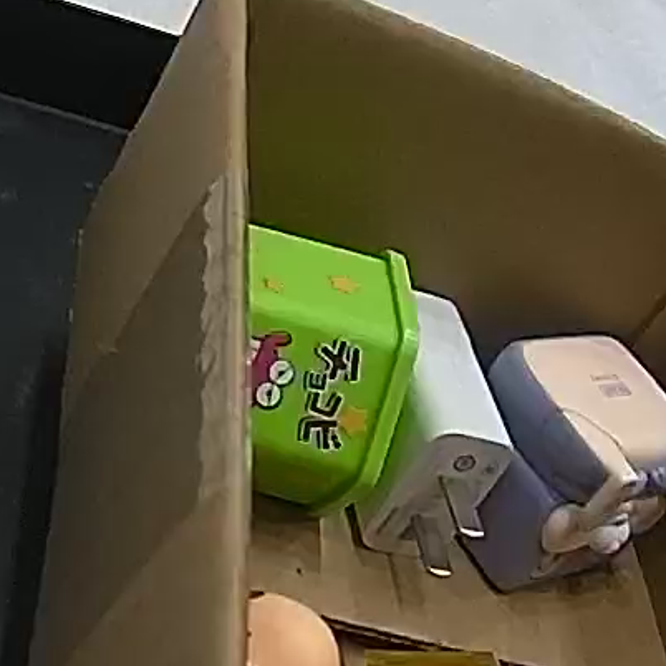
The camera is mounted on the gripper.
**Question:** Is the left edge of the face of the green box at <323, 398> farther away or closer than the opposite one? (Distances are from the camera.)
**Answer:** Closer.

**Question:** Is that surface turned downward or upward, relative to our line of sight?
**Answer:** Down.

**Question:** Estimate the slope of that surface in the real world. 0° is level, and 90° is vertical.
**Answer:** 56 degrees.

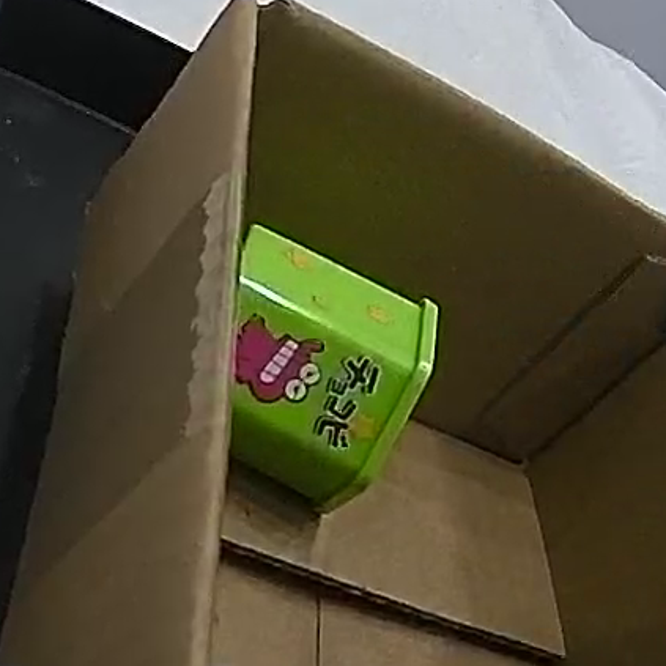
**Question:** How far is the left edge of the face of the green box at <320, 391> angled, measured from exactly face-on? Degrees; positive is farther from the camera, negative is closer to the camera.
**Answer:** -2

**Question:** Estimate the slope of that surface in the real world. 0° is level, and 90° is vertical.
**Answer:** 66 degrees.

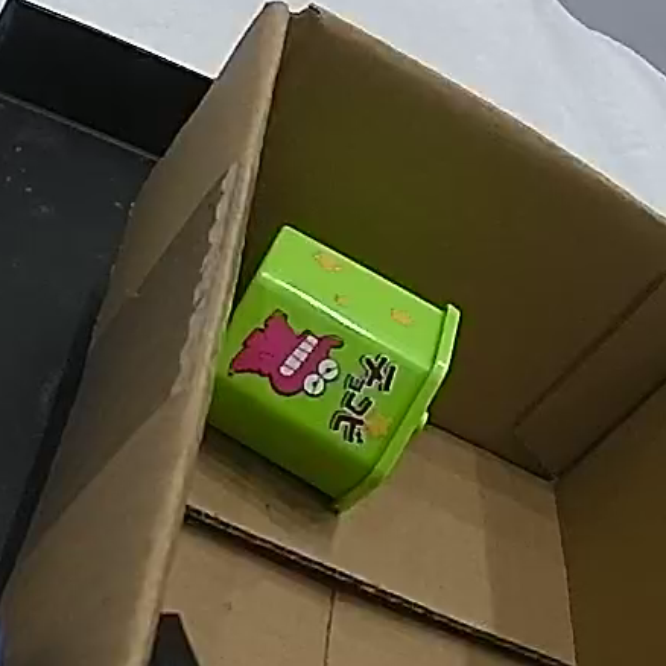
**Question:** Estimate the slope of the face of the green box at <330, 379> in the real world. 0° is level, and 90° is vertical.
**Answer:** 67 degrees.

